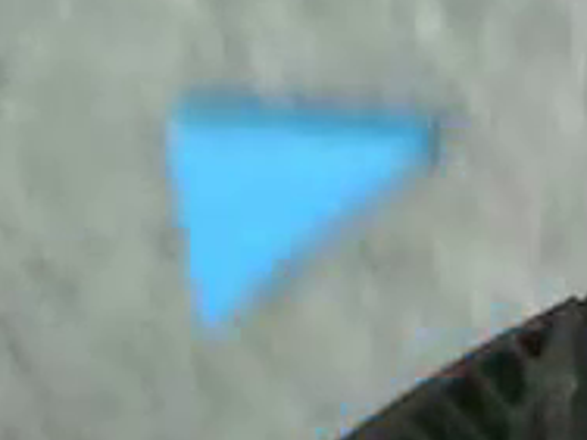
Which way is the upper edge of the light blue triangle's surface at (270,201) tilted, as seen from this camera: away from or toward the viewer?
toward the viewer
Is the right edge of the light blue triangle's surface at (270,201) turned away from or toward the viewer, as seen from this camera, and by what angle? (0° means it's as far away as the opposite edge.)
toward the viewer by 19°
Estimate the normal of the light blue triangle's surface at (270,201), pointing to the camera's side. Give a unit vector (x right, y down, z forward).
[-0.26, 0.56, -0.79]
